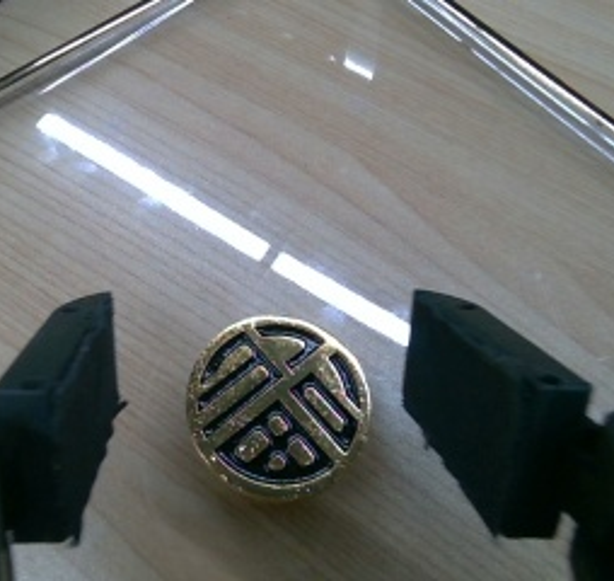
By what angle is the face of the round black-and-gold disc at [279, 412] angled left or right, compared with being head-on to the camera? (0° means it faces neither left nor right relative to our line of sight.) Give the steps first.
Normal (right, down, forward): x=0.11, y=-0.37, z=-0.92
Result: right by 4°

